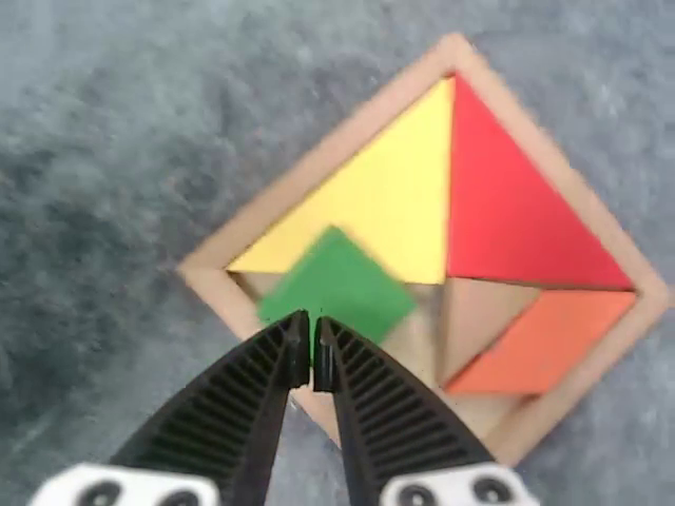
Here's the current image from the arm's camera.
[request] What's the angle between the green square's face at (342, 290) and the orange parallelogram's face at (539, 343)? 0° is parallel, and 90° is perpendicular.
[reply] 2°
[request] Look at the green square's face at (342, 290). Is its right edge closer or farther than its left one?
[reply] Farther
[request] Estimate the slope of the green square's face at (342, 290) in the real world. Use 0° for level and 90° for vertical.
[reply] 2°
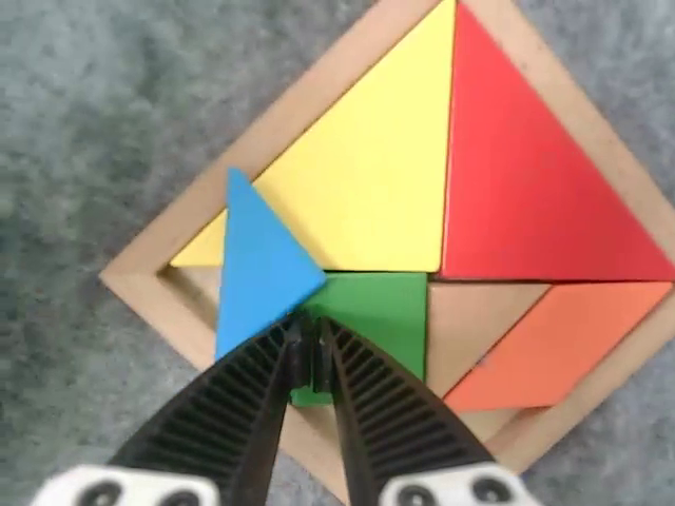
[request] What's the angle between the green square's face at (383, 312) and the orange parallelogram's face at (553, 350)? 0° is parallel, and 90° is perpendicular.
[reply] 7°
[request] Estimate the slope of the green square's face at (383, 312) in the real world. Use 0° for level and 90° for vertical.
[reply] 6°
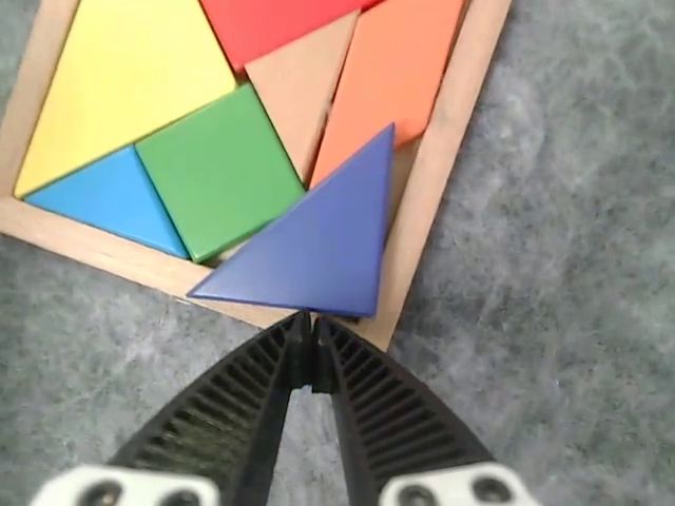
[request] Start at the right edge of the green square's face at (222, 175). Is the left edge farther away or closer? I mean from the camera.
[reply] Farther away
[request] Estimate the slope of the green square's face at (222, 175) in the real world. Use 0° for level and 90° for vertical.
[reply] 1°
